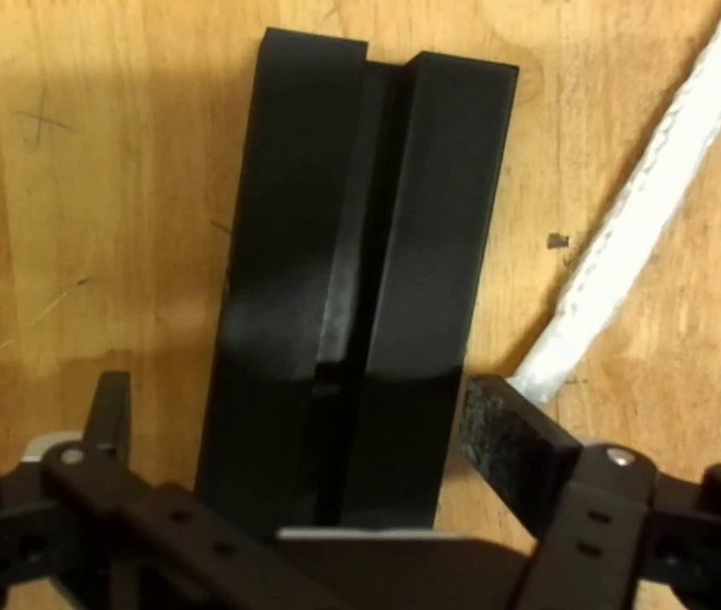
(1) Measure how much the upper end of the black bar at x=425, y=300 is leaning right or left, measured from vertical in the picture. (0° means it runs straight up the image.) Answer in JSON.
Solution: {"direction": "right", "degrees": 10}
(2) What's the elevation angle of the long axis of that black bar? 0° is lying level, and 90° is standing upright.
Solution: 0°.
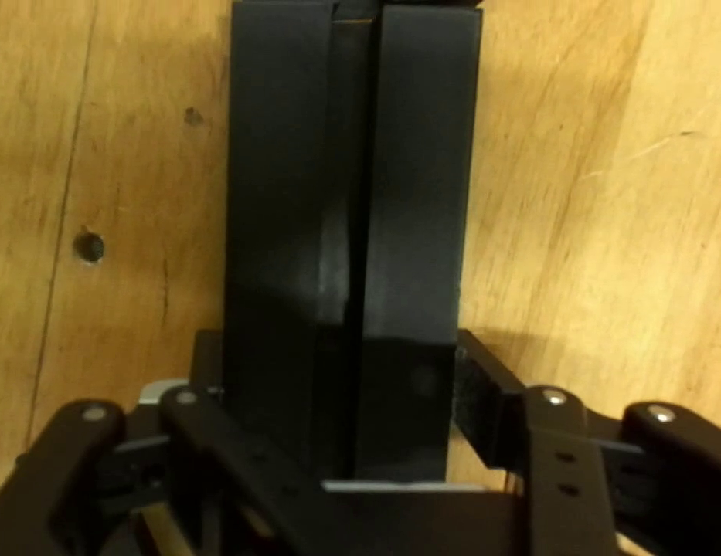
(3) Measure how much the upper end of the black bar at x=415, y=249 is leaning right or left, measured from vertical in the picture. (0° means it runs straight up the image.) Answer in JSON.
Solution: {"direction": "right", "degrees": 4}
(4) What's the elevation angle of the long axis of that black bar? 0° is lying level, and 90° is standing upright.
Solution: 1°.
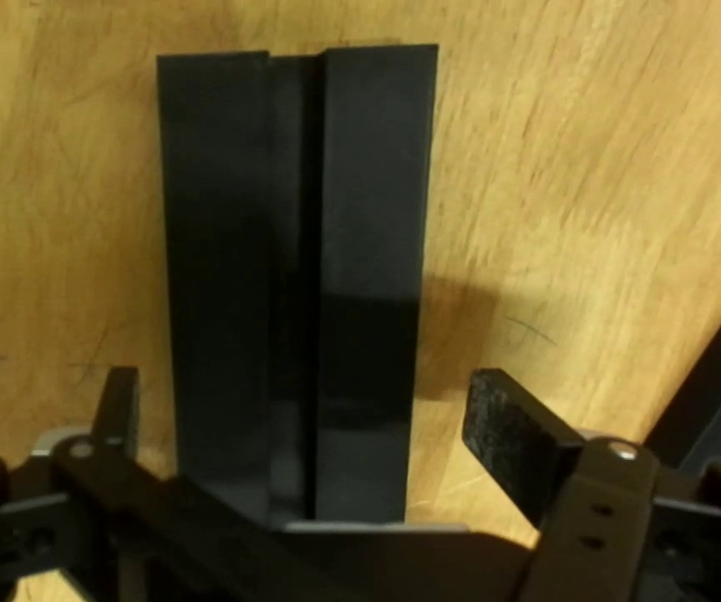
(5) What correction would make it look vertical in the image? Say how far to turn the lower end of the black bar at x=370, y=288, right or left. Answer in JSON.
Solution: {"turn": "right", "degrees": 2}
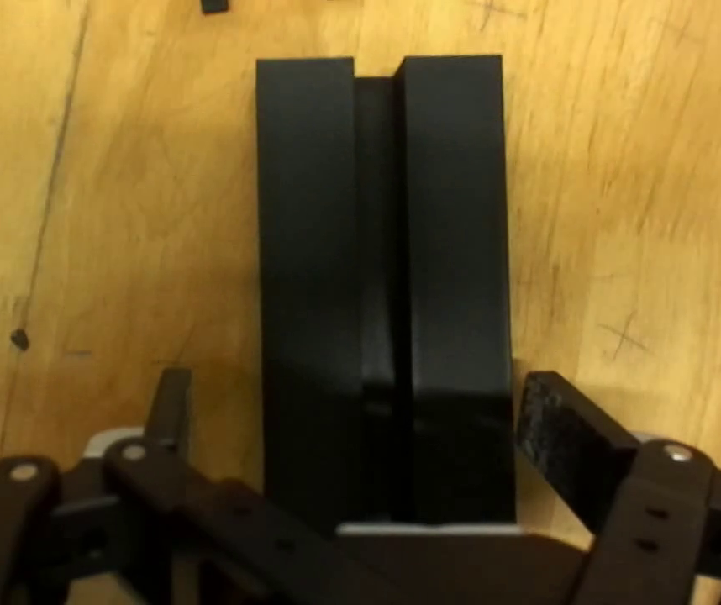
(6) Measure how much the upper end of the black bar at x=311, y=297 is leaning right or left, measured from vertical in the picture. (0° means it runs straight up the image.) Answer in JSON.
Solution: {"direction": "left", "degrees": 1}
